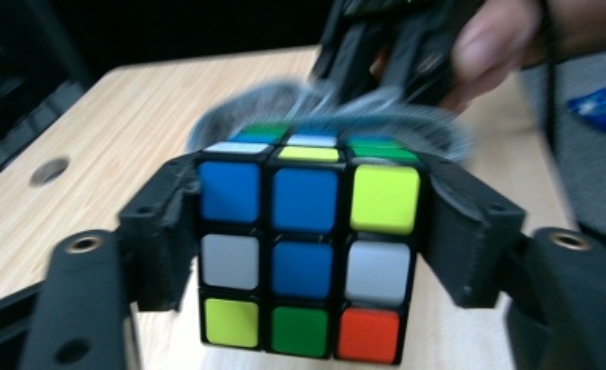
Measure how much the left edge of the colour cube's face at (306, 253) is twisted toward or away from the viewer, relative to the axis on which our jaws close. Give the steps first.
Normal (right, down, forward): (-0.02, 0.20, -0.98)
Line between the fingertips: (1.00, 0.00, 0.06)
Result: 4 degrees away from the viewer

